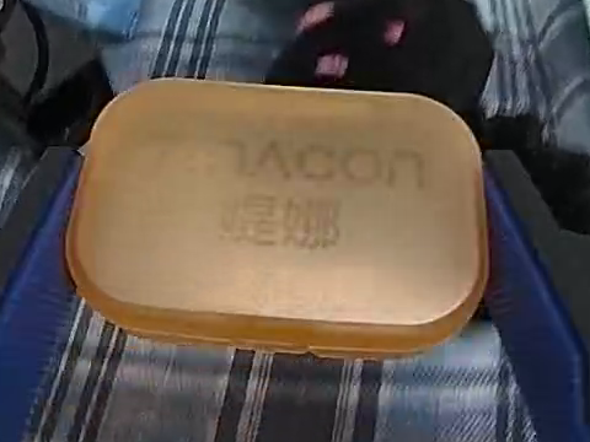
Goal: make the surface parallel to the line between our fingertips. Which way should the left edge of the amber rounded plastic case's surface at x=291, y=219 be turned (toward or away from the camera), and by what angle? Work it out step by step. Normal (right, down, forward): (0.02, -0.31, -0.95)
Line between the fingertips: (1.00, 0.00, 0.03)
Result: Turn it toward the camera by 1°
